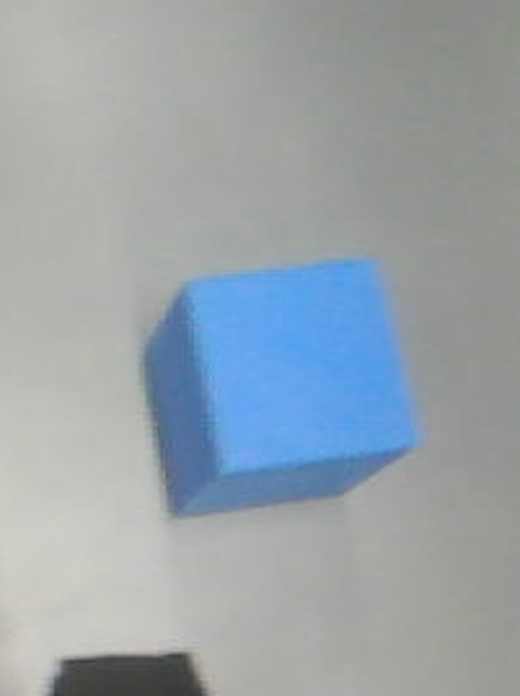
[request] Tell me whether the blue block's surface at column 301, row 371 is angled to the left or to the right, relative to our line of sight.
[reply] right
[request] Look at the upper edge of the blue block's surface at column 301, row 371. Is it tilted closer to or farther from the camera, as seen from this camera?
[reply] farther
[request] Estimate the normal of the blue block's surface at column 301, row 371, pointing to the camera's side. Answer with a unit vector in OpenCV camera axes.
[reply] [0.24, -0.37, -0.90]
